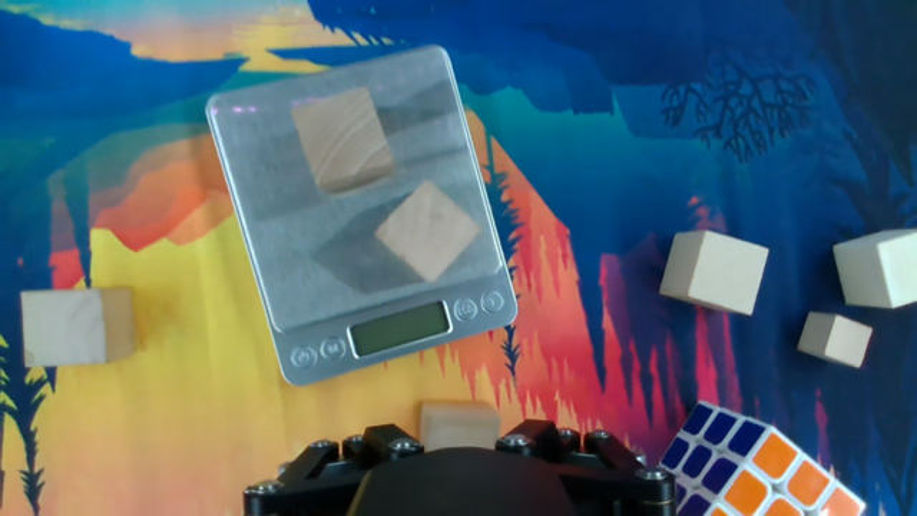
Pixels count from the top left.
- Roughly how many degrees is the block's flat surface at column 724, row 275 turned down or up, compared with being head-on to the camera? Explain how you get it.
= Normal (right, down, forward): [0.09, 0.00, -1.00]
Result: 2 deg down
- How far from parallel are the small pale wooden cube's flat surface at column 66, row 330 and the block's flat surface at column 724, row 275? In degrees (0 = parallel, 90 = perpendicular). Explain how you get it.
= Normal (right, down, forward): [0.11, -0.02, -0.99]
Other normal: [0.09, 0.00, -1.00]
Result: 2 deg
